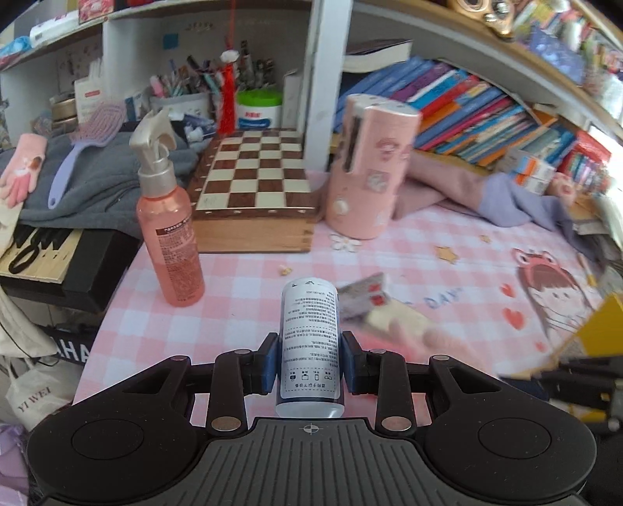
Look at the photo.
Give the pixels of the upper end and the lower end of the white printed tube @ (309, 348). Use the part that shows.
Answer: (307, 277) and (311, 418)
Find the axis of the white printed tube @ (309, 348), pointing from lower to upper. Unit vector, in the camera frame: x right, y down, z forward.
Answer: [-0.02, -0.71, 0.70]
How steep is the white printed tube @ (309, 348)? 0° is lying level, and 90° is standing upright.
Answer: 3°
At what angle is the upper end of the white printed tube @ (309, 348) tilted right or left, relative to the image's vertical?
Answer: left by 1°
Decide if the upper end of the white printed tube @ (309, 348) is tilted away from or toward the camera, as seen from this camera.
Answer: away
